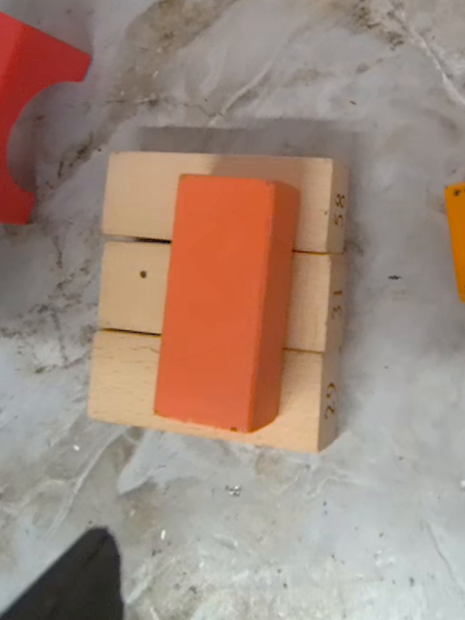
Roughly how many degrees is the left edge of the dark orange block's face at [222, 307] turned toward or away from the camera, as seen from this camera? Away by 31°
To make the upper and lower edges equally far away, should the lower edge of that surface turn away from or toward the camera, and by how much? Turn it toward the camera by 2°
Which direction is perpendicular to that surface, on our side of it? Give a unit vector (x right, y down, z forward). [-0.50, 0.03, -0.86]
